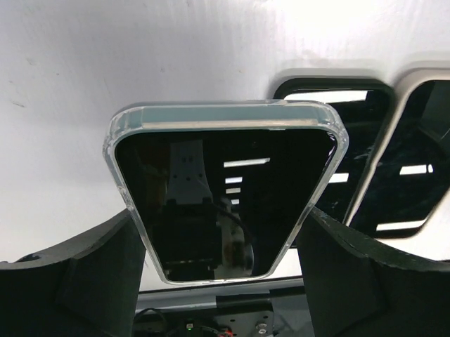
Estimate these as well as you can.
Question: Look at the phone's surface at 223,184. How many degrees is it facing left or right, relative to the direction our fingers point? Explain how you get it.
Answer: Normal (right, down, forward): (0.08, 0.74, -0.67)
Fingers: (0.01, -0.76, 0.64)
Result: 5° right

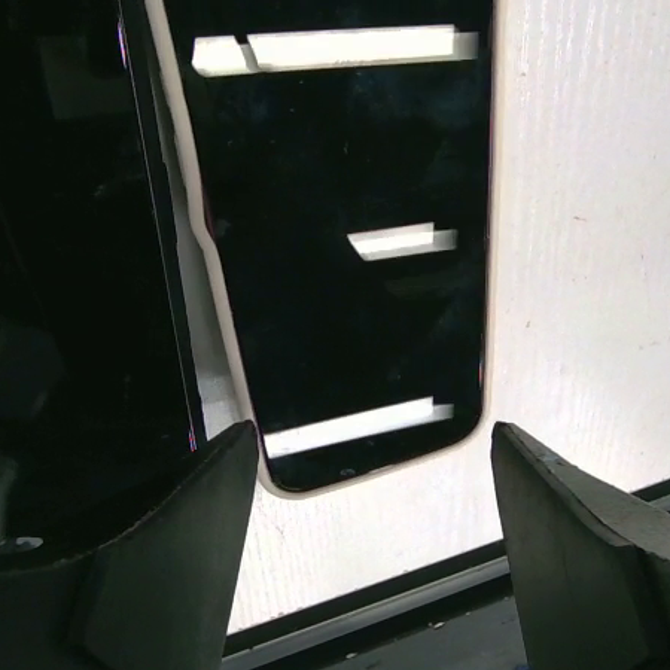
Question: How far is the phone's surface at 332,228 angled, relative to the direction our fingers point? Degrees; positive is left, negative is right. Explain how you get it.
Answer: Normal (right, down, forward): (0.34, 0.45, -0.83)
Fingers: (0.05, -0.74, 0.67)
Result: -25

